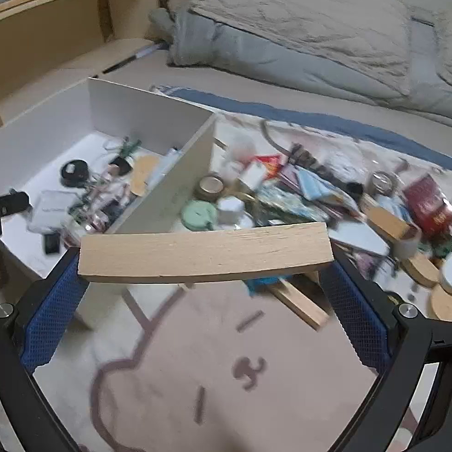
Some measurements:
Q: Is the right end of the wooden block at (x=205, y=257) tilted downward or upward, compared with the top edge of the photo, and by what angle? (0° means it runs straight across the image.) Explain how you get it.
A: Ends: right (x=331, y=244); left (x=78, y=258)
Result: up by 3°
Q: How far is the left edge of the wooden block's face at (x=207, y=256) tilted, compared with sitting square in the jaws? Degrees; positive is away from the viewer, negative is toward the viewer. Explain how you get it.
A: Normal (right, down, forward): [0.05, -0.37, -0.93]
Line between the fingertips: [1.00, 0.00, 0.07]
Result: 1
